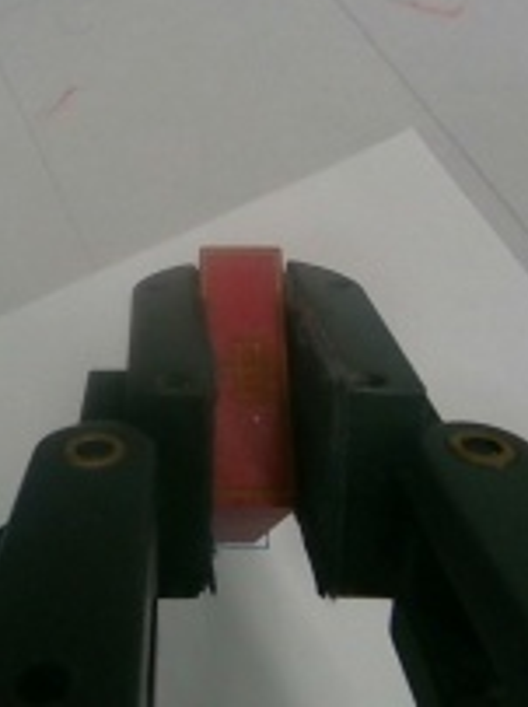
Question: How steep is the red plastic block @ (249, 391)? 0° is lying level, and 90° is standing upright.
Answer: 2 degrees

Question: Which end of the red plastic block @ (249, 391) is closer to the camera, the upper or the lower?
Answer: lower

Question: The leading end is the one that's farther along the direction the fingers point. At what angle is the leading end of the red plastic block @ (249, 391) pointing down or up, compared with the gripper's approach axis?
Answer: 43 degrees up

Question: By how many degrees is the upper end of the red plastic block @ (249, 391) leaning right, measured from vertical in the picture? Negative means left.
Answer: -4

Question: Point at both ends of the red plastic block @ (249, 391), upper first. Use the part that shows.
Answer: (240, 248) and (258, 540)

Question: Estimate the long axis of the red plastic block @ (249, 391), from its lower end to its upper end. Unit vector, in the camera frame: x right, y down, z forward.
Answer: x=-0.06, y=-0.91, z=0.40

